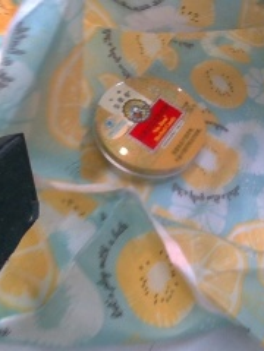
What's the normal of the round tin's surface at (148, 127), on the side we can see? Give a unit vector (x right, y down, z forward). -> x=0.12, y=-0.44, z=-0.89
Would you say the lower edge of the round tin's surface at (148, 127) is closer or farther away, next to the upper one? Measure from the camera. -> Closer
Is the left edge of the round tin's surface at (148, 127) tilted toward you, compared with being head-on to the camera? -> Yes
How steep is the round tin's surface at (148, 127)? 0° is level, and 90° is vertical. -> 1°
